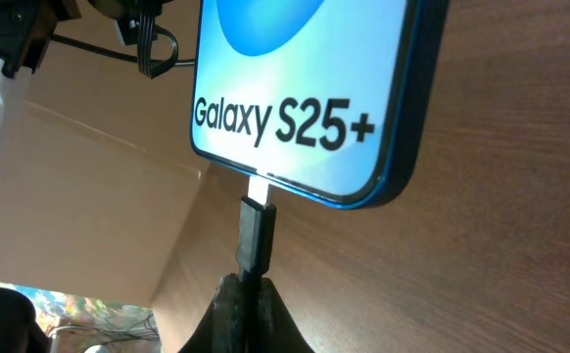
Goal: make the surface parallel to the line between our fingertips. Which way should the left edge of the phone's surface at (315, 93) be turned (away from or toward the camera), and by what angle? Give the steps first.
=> Normal (right, down, forward): (-0.70, -0.04, -0.71)
Line between the fingertips: (1.00, 0.01, 0.09)
Result: turn it toward the camera by 50°
